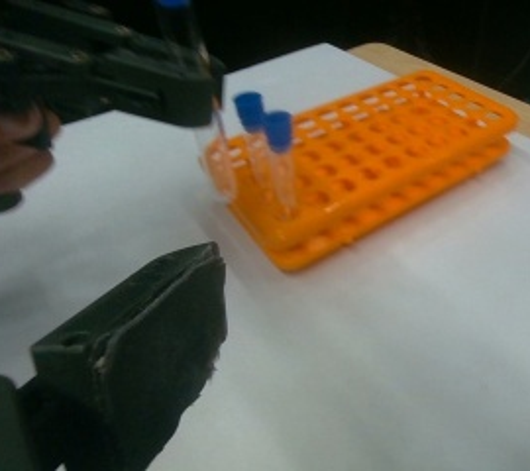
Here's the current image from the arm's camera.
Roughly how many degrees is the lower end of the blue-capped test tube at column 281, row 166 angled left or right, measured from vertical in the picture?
right by 7°
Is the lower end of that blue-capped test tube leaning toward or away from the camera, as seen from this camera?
away
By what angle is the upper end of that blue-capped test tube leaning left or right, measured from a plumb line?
right by 4°
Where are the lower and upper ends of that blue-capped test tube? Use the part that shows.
column 287, row 218 and column 275, row 110
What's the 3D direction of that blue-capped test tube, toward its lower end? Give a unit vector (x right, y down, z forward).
x=0.12, y=0.68, z=0.73
